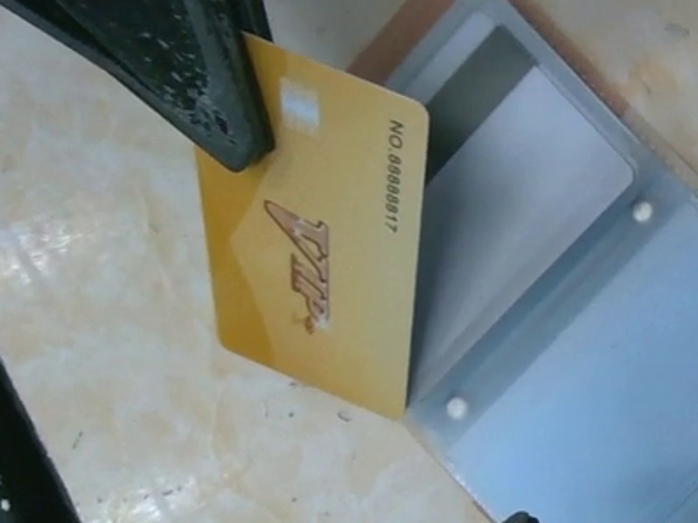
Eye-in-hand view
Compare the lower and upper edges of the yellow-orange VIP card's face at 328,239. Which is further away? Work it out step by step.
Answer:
Normal (right, down, forward): (-0.56, 0.44, -0.71)
Result: Lower.
